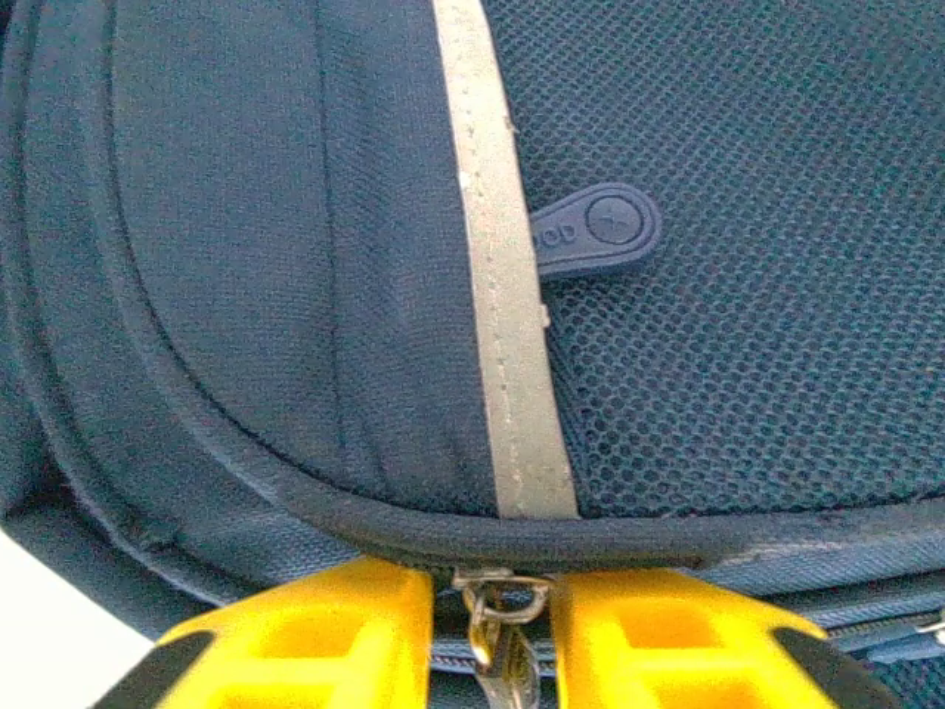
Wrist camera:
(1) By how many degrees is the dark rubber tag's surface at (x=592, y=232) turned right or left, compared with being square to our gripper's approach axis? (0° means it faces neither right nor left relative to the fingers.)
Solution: 0 degrees
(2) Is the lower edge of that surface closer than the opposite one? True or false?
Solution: true
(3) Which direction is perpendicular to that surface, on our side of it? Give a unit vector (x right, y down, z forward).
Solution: (-0.02, -0.22, -0.98)
